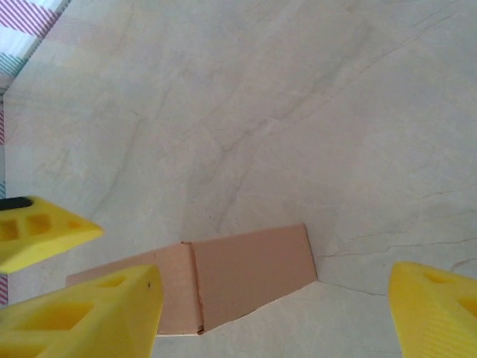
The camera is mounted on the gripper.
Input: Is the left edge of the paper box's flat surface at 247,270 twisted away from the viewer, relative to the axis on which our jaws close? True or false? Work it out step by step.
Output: Normal (right, down, forward): [0.69, -0.28, -0.67]
Line between the fingertips: [0.99, -0.01, -0.10]
Result: False
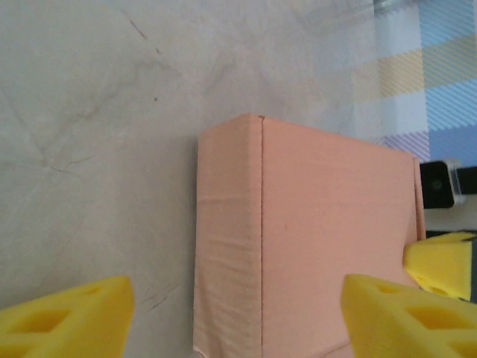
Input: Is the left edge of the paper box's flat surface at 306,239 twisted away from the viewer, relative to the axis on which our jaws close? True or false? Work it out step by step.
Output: Normal (right, down, forward): [0.63, -0.07, -0.77]
Line between the fingertips: [1.00, -0.01, 0.01]
Result: False
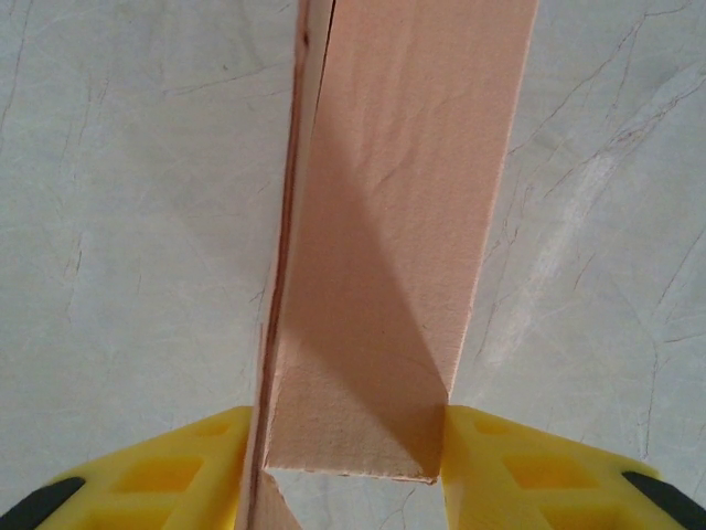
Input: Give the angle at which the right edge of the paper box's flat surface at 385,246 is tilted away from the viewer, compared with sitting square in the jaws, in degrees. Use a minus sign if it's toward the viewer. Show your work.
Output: Normal (right, down, forward): [0.15, 0.15, -0.98]
Line between the fingertips: [1.00, -0.01, 0.01]
Result: 8
